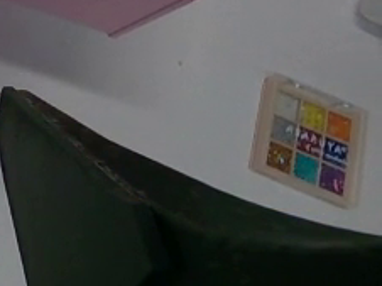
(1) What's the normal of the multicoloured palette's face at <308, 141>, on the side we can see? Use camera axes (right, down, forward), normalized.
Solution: x=0.55, y=-0.16, z=-0.82
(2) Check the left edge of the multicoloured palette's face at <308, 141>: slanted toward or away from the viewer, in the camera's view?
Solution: Toward.
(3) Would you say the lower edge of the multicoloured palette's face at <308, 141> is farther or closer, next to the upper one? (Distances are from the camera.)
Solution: Closer.
